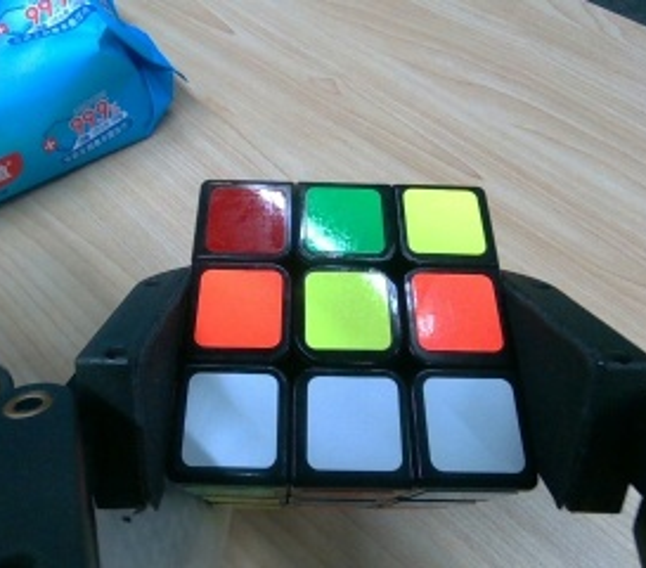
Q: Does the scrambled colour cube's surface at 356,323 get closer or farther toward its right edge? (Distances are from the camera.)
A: Farther
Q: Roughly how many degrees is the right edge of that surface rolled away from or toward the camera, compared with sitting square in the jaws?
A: 1 degree away from the camera
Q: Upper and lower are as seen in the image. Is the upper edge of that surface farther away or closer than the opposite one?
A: Farther away
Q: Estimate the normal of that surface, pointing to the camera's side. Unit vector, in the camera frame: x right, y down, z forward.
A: [0.09, -0.47, -0.88]
